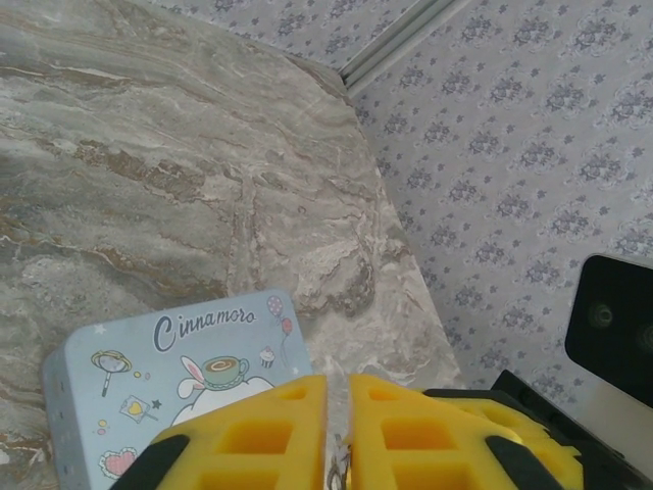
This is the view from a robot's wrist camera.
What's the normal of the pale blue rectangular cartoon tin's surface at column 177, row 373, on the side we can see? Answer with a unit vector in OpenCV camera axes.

x=0.69, y=-0.36, z=-0.63

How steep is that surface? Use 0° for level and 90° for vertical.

1 deg

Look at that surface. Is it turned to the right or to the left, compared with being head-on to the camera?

right

